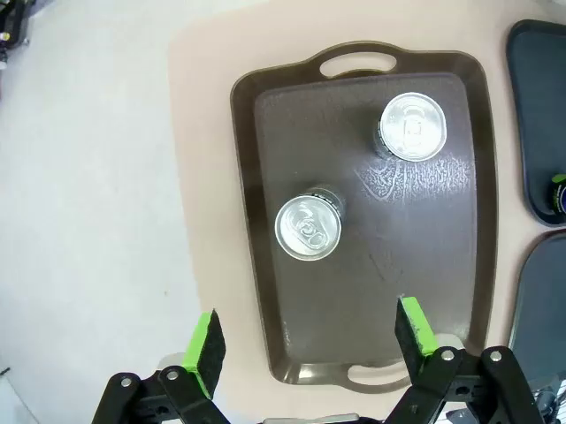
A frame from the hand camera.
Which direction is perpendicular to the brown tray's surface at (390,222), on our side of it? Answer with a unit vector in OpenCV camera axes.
(-0.18, 0.17, -0.97)
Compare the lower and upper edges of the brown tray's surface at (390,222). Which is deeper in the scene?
Lower
